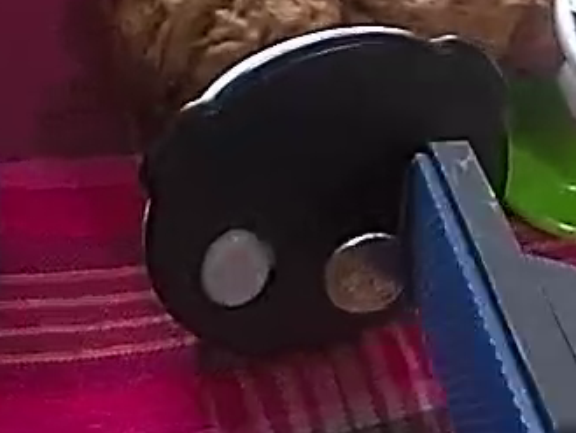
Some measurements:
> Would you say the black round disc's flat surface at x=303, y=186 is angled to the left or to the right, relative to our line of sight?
Right.
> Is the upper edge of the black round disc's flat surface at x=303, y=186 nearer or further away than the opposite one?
Nearer.
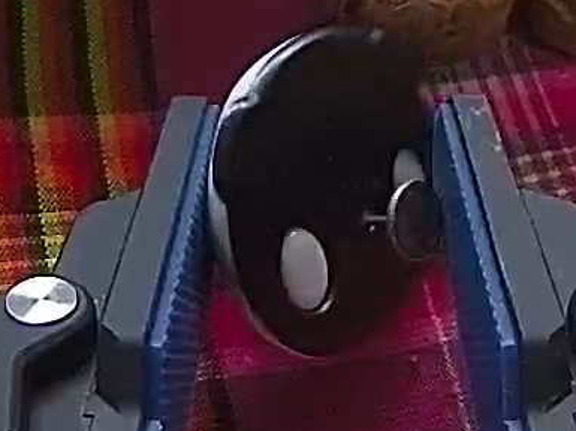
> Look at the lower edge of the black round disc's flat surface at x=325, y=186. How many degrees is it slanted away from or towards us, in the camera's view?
3° away.
